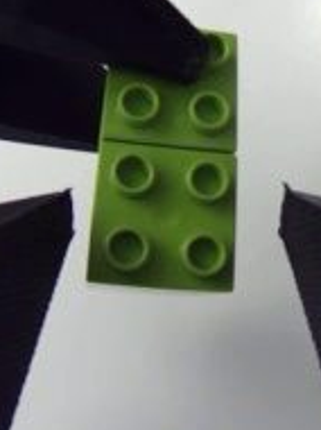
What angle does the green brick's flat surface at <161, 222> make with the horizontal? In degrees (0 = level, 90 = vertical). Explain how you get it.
Normal (right, down, forward): [0.03, -0.12, -0.99]
Up: [-0.67, -0.17, -0.72]
Result: 45°.
